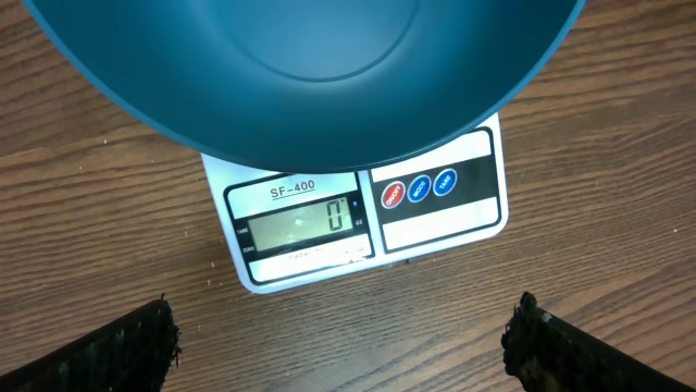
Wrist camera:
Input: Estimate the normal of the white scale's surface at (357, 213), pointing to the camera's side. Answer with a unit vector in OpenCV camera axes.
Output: (0.10, 0.22, -0.97)
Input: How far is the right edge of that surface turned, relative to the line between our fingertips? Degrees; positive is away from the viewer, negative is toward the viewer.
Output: 6
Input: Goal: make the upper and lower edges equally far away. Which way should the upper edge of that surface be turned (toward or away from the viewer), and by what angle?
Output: Turn it away from the viewer by 16 degrees
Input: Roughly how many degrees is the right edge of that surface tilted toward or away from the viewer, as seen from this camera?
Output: Away from the viewer by 8 degrees
